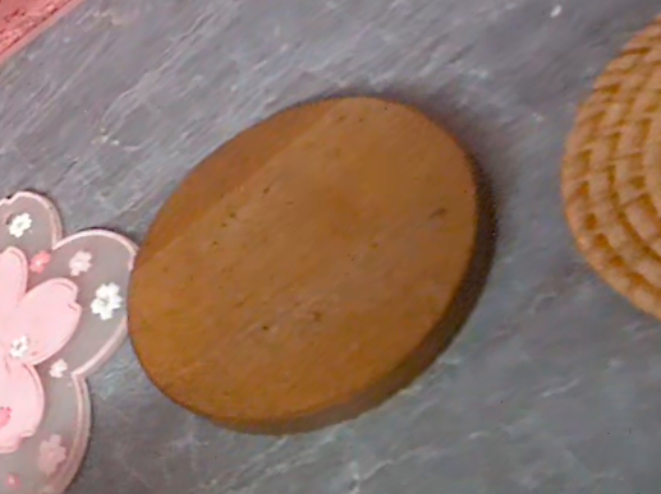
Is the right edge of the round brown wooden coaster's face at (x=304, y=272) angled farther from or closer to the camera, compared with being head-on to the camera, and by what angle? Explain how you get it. Normal (right, down, forward): (-0.45, -0.43, -0.78)
Result: 31 degrees closer
